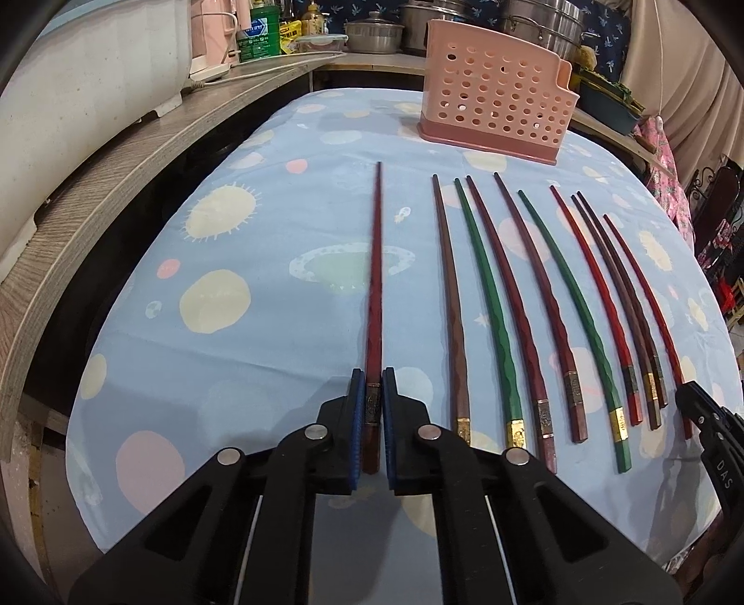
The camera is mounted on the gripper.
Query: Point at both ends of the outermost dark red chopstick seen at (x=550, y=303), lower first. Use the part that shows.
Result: (x=580, y=442) and (x=494, y=173)
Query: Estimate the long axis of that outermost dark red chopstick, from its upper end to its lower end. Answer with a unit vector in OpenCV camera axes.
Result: (-0.05, 0.82, -0.56)
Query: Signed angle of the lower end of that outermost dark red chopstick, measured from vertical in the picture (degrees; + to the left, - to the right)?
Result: -18
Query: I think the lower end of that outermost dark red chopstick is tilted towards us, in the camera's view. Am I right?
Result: yes
